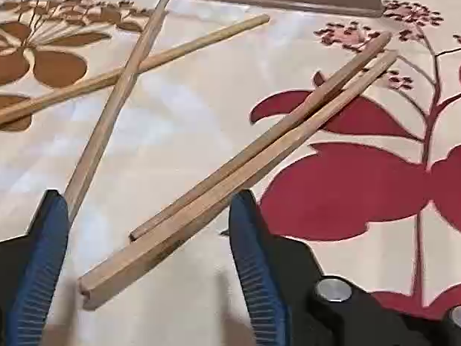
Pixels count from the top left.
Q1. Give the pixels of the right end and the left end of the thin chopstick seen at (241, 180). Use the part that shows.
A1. (395, 50) and (77, 296)

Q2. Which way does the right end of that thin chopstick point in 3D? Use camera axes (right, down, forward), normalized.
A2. (0.65, -0.48, 0.59)

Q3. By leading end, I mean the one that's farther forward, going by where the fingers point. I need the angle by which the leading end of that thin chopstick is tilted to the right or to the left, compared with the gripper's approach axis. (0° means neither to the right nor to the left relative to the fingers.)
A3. to the right by 50 degrees

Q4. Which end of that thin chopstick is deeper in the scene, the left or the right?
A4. the right end

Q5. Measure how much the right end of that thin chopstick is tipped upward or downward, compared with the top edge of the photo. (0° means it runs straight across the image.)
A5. upward by 38 degrees

